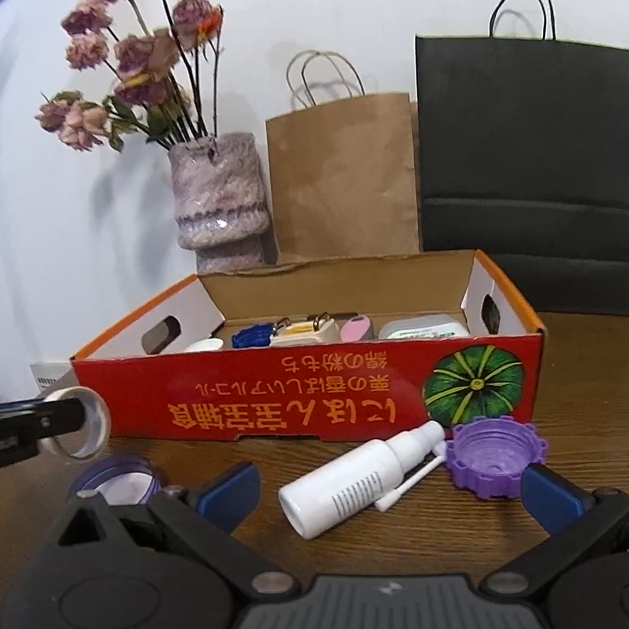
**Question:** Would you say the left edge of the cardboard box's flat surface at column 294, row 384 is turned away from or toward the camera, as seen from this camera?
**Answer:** away

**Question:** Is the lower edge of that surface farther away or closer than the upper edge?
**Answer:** farther away

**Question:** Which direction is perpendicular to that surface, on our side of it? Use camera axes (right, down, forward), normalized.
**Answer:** x=-0.20, y=0.40, z=-0.89

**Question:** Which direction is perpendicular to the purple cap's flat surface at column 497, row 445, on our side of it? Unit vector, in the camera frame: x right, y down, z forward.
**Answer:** x=-0.19, y=-0.89, z=-0.42

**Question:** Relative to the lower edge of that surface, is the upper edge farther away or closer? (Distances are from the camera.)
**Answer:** farther away

